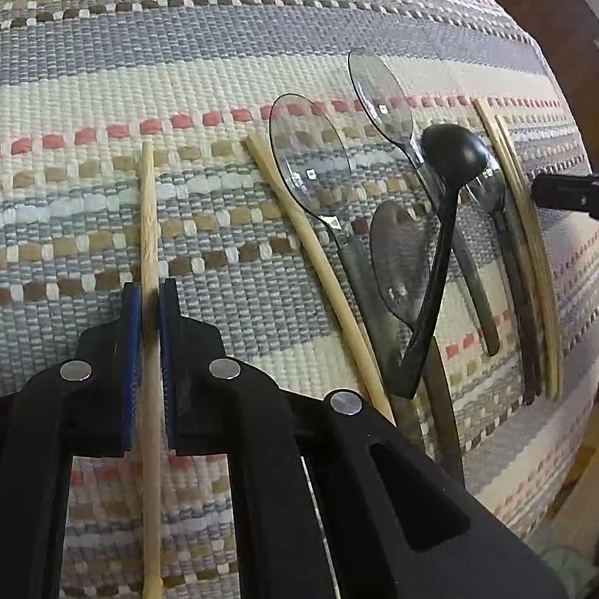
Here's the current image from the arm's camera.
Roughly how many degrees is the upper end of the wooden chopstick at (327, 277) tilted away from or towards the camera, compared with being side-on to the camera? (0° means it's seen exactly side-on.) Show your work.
Ends: upper (249, 134); lower (390, 425)
Axis, lower to upper (right, down, forward): x=-0.45, y=-0.89, z=-0.11
Result: 7 degrees towards.
